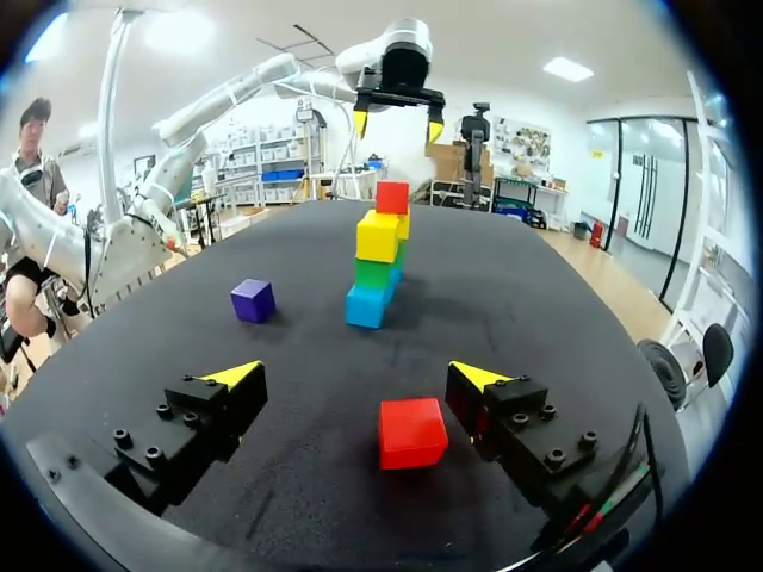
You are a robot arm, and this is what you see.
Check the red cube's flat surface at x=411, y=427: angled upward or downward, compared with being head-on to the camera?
upward

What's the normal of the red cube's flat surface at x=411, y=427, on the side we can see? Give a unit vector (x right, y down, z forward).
(0.00, -0.88, -0.47)

